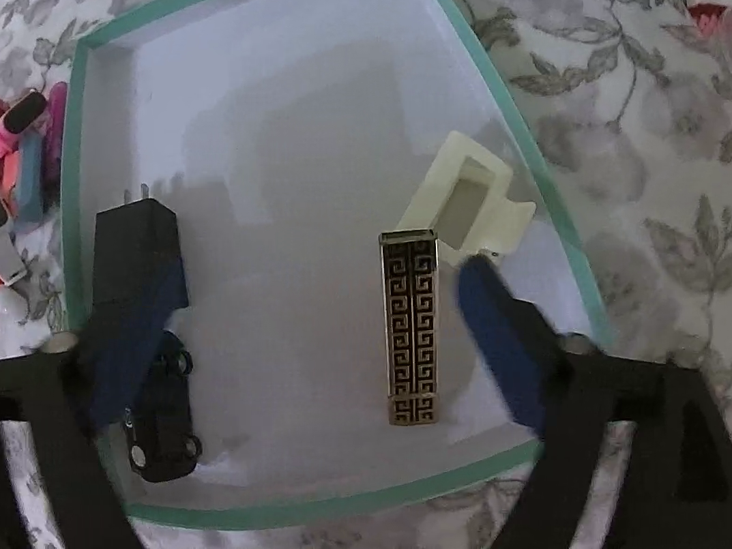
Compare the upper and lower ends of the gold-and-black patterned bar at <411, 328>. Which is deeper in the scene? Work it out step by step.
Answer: Ends: lower <413, 425>; upper <406, 230>
Axis, upper to lower (right, down, forward): (0.08, 0.96, 0.28)
Result: The lower end.
